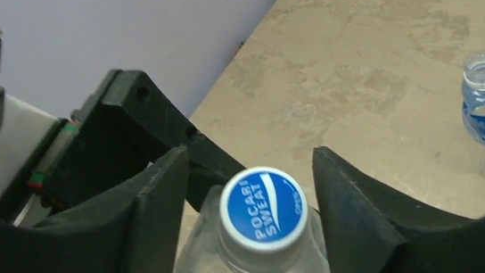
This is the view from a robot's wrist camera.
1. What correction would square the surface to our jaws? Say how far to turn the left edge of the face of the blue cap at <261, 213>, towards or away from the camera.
turn it towards the camera by 2°
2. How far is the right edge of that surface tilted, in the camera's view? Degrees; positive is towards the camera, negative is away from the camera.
1
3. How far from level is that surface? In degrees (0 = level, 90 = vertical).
27°
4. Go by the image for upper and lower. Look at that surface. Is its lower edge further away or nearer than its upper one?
nearer
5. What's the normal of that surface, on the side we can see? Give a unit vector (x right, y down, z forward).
[-0.05, -0.50, -0.86]
